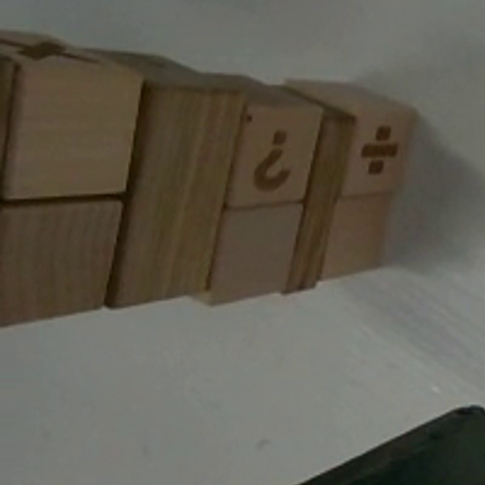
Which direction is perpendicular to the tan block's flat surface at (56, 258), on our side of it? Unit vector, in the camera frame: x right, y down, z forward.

(0.68, 0.35, -0.64)

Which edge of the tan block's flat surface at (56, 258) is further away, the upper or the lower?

the lower edge

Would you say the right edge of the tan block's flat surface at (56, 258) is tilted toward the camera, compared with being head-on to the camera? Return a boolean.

false

